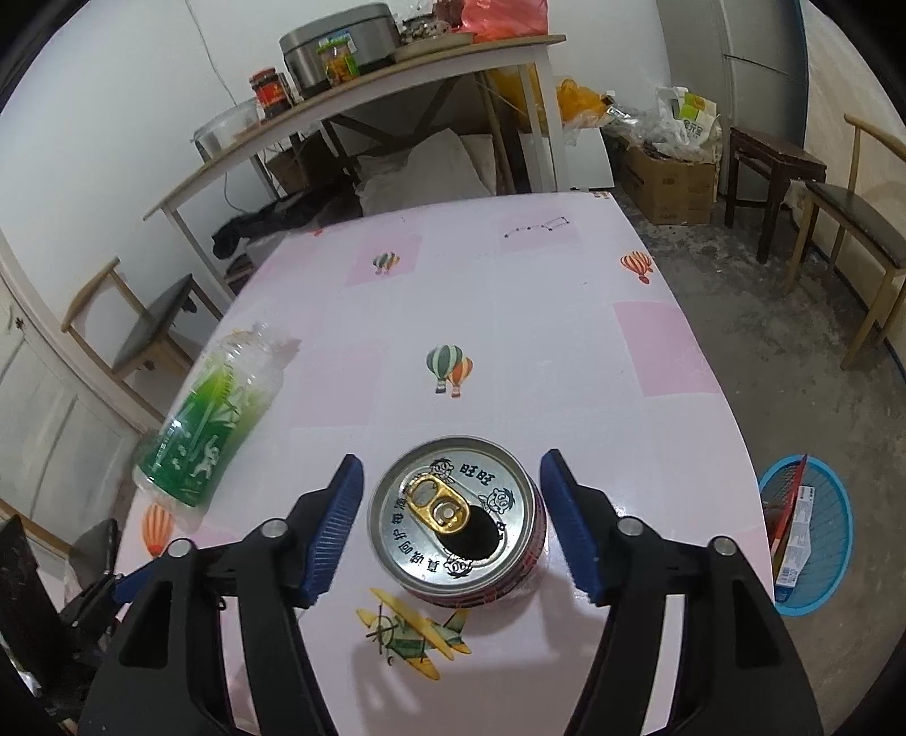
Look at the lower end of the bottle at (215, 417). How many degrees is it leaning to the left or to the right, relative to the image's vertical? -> Left by 30°
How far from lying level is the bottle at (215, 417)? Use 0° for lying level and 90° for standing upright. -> 2°
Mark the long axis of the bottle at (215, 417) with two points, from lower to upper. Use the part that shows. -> (164, 517) and (277, 323)
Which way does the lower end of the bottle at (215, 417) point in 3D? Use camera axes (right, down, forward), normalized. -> (-0.33, 0.78, -0.53)
